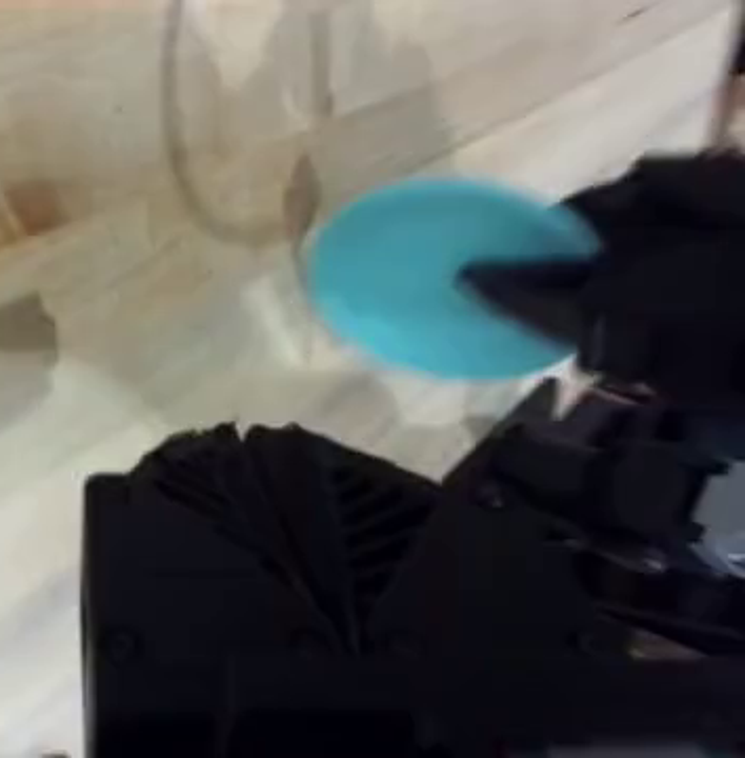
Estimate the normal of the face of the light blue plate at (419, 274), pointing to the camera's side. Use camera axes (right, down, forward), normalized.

x=-0.31, y=0.69, z=-0.65

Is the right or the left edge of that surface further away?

left

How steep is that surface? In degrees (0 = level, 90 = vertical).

79°

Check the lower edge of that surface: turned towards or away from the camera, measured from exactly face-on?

away

